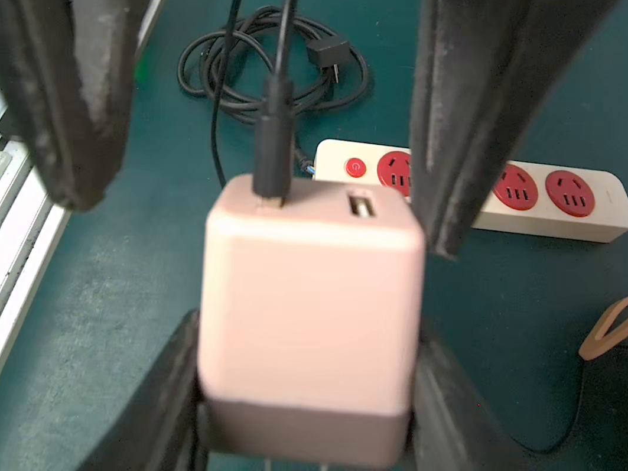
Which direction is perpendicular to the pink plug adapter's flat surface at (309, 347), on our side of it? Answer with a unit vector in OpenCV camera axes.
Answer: x=0.06, y=0.37, z=-0.93
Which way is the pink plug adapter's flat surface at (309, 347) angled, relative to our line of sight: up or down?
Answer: down
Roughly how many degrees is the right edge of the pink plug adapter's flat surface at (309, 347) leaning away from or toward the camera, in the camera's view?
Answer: 3 degrees away from the camera
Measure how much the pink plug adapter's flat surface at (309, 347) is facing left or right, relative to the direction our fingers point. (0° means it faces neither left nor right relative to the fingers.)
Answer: 1 degree right
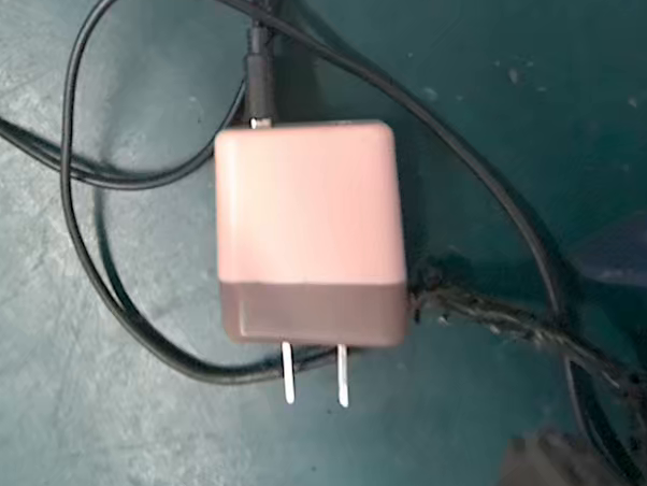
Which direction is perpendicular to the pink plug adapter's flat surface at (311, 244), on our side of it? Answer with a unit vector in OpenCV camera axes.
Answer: x=0.05, y=0.19, z=-0.98
